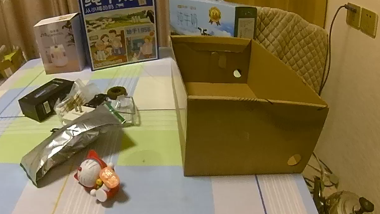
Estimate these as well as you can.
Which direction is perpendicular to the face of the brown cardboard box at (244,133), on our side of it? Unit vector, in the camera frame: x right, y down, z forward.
[0.12, 0.49, -0.87]
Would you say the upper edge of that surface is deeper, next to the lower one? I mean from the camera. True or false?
false
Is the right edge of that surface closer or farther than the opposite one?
farther
